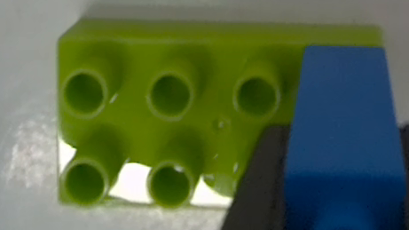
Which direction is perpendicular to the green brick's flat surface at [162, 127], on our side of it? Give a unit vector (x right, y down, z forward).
x=-0.23, y=0.41, z=-0.89
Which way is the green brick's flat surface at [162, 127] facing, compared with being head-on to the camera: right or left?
Left
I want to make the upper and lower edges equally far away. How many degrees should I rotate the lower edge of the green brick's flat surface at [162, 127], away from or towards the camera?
Turn it 26° towards the camera
